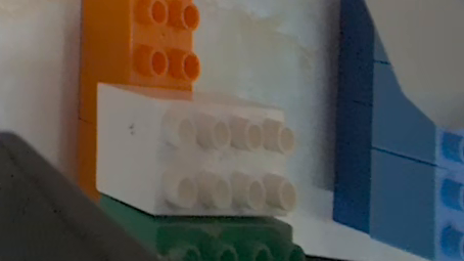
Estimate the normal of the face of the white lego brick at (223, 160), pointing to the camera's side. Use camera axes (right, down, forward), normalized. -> (0.77, 0.12, -0.63)
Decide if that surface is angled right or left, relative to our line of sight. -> right
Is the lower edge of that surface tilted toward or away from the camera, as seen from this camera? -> away
